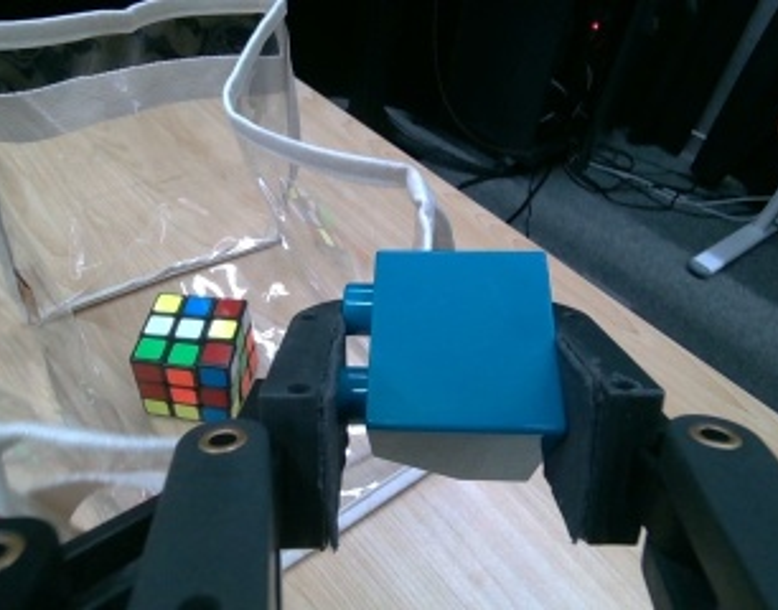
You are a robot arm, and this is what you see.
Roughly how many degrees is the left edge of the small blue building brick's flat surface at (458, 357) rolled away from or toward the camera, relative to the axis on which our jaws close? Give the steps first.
Normal (right, down, forward): x=-0.04, y=-0.50, z=-0.87
Line between the fingertips: x=1.00, y=0.01, z=0.00
Result: Away by 3 degrees.
